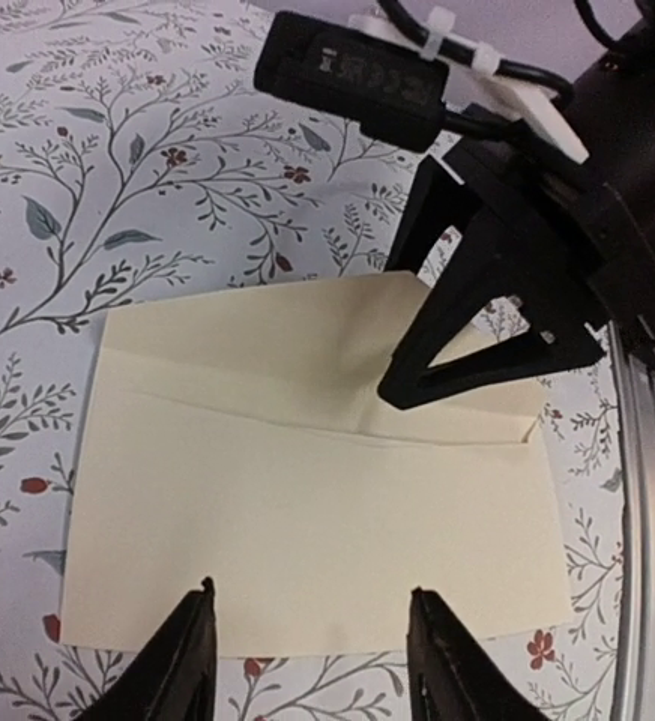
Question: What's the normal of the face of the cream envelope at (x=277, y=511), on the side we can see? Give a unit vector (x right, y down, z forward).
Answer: [0.38, -0.50, -0.78]

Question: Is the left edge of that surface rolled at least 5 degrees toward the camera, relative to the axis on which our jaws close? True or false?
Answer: True.

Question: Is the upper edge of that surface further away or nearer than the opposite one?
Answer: Further away.

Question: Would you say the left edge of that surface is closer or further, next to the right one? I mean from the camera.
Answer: Closer.

